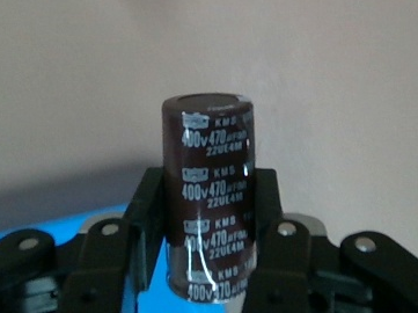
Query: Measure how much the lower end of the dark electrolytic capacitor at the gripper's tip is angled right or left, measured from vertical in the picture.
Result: right by 1 degree
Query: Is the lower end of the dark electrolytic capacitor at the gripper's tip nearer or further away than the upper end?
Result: further away
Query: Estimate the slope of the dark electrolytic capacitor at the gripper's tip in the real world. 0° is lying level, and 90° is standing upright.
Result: 9 degrees
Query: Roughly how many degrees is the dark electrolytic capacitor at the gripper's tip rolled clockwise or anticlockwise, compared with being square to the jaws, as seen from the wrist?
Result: 0 degrees
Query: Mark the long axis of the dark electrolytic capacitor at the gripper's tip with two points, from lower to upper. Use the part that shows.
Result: (212,302) and (208,93)
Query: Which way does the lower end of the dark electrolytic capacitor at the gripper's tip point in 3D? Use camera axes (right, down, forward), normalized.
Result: (0.03, 0.94, 0.33)
